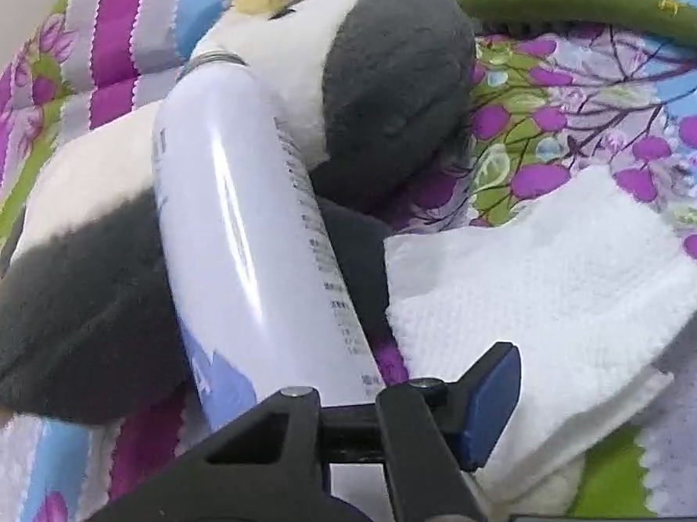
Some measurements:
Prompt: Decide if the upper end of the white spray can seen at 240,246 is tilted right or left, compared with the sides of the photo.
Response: Left.

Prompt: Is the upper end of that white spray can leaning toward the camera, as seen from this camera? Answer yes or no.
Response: No.

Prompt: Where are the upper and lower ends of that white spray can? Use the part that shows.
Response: 208,54 and 299,431

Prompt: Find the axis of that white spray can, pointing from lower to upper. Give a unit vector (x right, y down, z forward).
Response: (-0.31, -0.86, 0.39)

